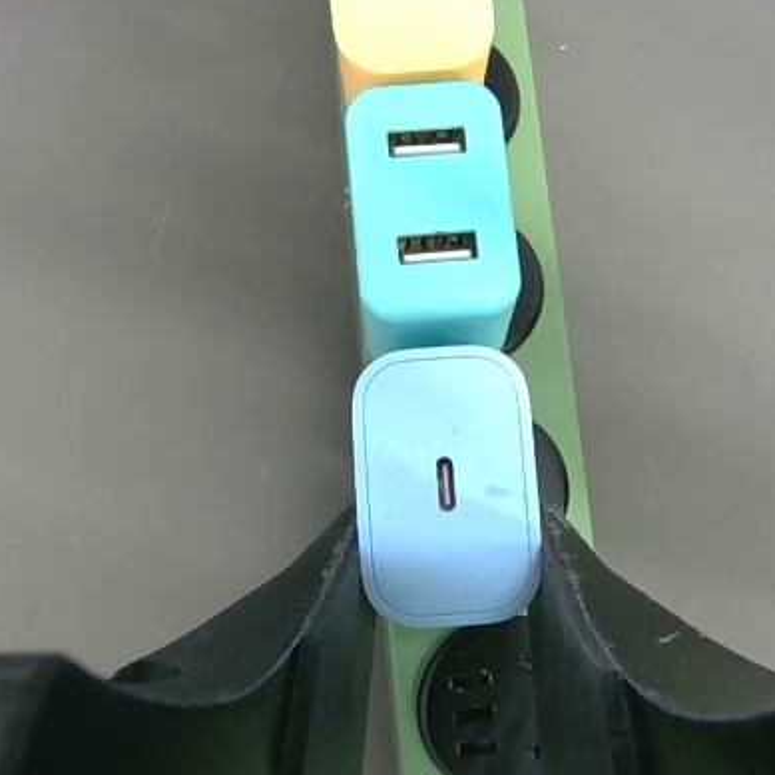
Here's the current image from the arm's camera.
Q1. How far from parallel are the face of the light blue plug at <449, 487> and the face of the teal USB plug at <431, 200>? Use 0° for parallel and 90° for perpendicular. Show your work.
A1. Normal (right, down, forward): x=0.01, y=-0.16, z=-0.99
Other normal: x=0.00, y=-0.16, z=-0.99
Result: 1°

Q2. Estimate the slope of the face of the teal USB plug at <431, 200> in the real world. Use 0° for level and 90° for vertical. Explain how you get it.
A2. Normal (right, down, forward): x=0.00, y=-0.16, z=-0.99
Up: x=0.00, y=-0.16, z=-0.99
Result: 0°

